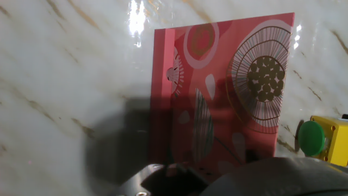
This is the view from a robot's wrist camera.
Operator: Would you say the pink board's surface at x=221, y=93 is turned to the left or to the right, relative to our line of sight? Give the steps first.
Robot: Normal (right, down, forward): [-0.85, 0.03, -0.53]
Result: to the left
